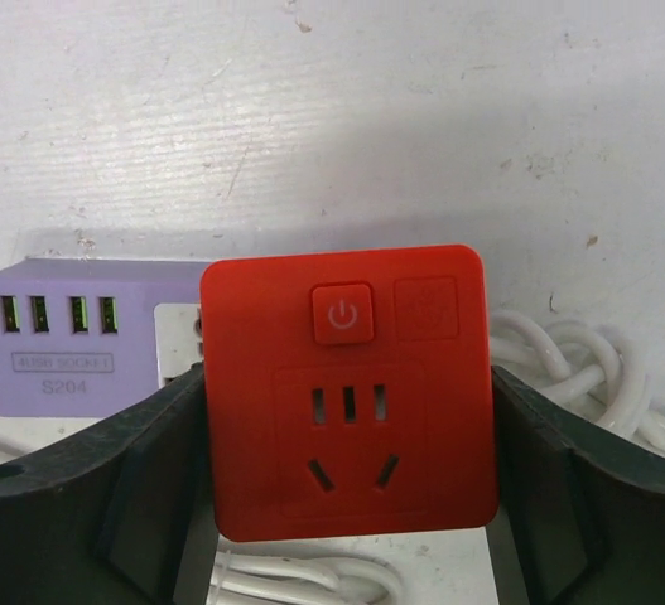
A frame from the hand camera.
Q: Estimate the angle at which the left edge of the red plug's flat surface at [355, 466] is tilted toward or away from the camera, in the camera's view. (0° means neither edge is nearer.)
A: away from the camera by 1 deg
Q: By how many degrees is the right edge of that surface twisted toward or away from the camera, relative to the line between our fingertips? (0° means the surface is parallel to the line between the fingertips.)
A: 0 deg
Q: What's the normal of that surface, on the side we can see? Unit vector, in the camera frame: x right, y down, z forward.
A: [-0.05, 0.04, -1.00]
